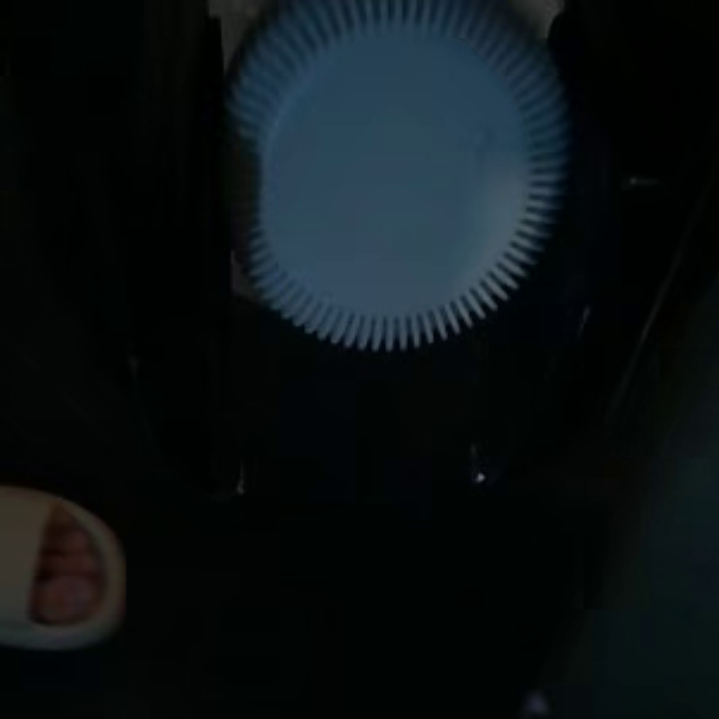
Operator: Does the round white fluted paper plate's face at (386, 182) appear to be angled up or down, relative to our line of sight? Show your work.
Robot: Normal (right, down, forward): [-0.03, 0.41, -0.91]
Result: down
